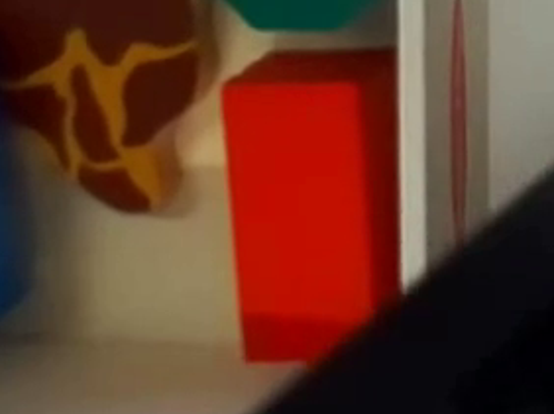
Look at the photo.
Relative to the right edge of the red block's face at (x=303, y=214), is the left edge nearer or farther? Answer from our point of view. Farther
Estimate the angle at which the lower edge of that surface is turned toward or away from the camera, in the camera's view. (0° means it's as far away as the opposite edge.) Away by 16 degrees
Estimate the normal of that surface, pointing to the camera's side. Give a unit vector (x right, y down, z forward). (-0.36, 0.26, -0.90)
